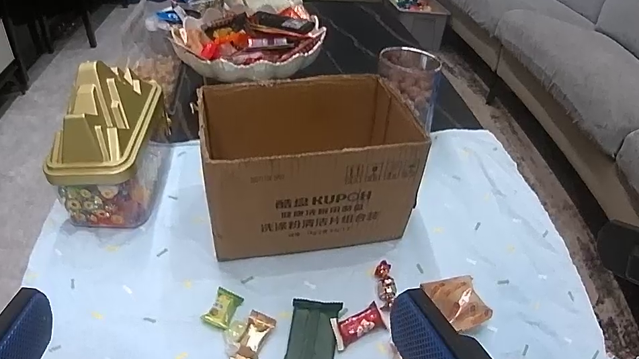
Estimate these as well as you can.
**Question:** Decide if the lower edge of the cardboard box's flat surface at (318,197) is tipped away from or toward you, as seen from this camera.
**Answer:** away from me

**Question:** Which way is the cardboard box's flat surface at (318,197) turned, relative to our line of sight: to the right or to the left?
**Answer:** to the right

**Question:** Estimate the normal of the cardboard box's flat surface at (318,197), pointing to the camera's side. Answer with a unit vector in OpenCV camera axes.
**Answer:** x=0.22, y=0.67, z=-0.71

